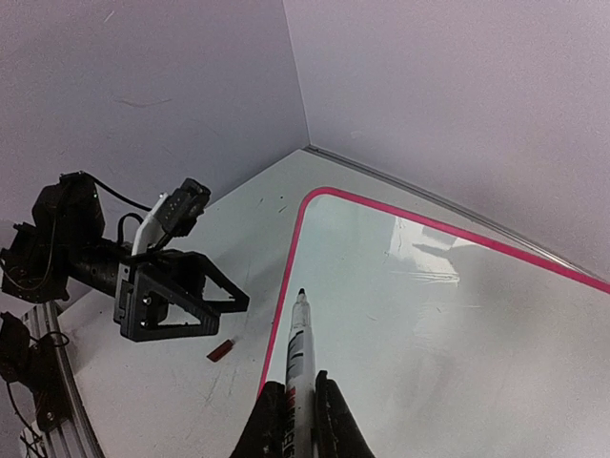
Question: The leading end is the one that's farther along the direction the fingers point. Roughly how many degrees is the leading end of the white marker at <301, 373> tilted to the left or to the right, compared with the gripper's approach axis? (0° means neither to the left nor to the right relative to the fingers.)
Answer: 1 degree right

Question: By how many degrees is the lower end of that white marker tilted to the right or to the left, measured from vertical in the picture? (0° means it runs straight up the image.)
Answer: 1 degree left

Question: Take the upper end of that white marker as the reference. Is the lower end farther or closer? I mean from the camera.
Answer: closer

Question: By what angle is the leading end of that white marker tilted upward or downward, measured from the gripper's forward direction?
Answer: 13 degrees down

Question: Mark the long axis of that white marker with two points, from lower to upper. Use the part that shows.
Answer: <299, 457> and <301, 289>

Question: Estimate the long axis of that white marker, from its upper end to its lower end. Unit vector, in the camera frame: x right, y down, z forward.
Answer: [0.01, 0.24, -0.97]

